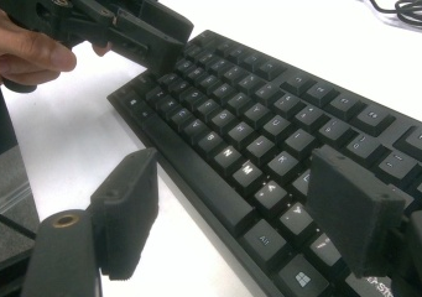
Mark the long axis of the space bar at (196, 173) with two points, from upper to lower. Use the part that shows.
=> (148, 119) and (245, 228)
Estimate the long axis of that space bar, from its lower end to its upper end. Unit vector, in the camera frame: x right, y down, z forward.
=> x=-0.56, y=-0.53, z=0.64
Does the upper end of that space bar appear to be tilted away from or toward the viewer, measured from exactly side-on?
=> Away
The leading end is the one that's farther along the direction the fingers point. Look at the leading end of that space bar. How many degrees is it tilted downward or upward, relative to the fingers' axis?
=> Up by 21°
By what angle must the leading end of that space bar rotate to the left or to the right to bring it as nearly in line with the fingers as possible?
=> Turn it right by 36°
